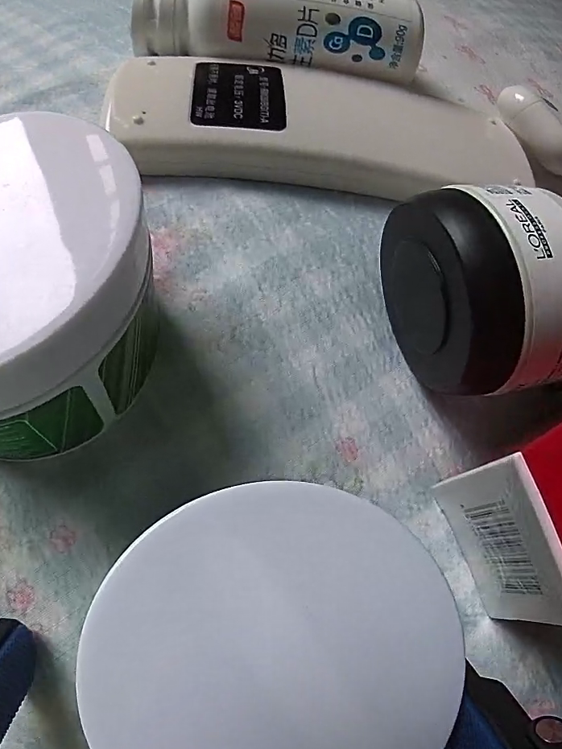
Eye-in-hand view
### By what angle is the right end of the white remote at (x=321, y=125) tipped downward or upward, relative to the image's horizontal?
Down by 7°.

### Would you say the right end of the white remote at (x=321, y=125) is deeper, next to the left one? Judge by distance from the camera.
Yep.

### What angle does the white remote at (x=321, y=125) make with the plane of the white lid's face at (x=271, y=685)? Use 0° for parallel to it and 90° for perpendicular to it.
1°.

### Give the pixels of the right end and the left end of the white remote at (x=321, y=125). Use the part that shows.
(x=535, y=175) and (x=101, y=123)

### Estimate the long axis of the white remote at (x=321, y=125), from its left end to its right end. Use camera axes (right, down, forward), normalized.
[0.98, 0.01, 0.17]

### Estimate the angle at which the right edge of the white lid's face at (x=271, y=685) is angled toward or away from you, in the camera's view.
Away by 8°.

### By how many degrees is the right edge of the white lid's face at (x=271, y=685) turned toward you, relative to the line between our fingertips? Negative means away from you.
-1

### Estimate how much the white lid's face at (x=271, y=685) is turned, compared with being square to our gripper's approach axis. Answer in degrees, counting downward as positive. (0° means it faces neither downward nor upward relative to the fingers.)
-24

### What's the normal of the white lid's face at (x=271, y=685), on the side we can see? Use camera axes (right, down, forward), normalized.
[0.14, -0.38, -0.91]

